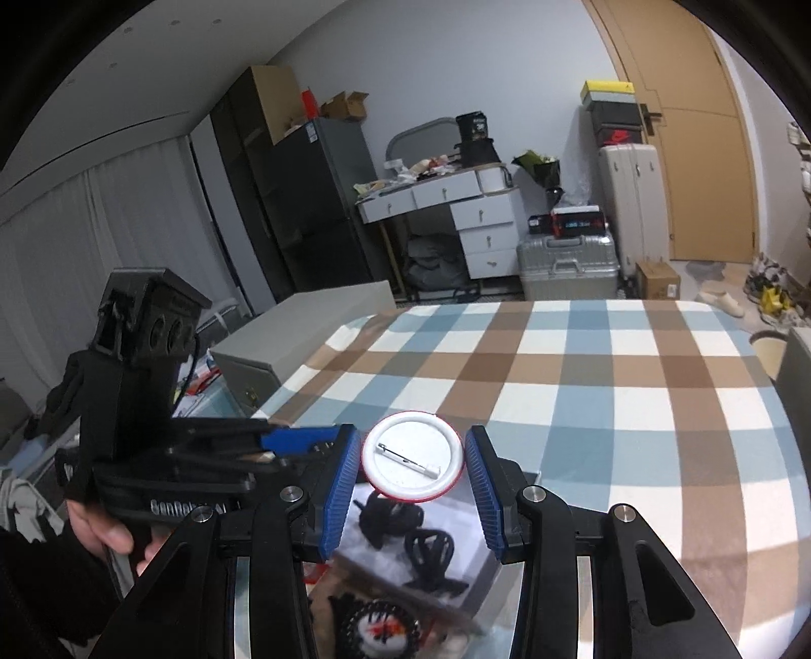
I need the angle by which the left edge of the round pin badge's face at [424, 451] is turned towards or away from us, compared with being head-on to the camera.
3° towards us
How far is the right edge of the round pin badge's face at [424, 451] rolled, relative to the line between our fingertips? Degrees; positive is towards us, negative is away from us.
-1
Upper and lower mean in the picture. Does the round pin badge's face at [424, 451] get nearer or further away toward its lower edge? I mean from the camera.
Nearer
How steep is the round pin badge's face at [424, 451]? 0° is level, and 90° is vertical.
25°
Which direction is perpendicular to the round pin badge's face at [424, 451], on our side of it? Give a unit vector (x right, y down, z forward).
[0.01, -0.74, -0.67]
